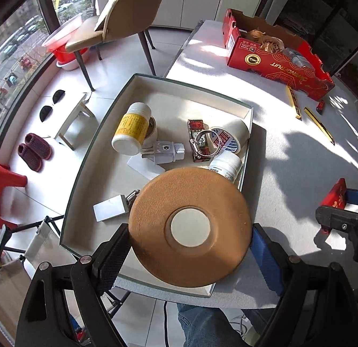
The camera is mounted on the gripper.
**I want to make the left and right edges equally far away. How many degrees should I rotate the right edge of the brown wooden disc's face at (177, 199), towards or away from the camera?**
turn it away from the camera by 4°

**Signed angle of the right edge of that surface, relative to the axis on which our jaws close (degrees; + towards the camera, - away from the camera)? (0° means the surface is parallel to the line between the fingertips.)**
0

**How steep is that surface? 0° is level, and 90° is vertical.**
9°

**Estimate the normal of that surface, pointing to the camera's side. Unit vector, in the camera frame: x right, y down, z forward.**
[-0.06, -0.18, -0.98]

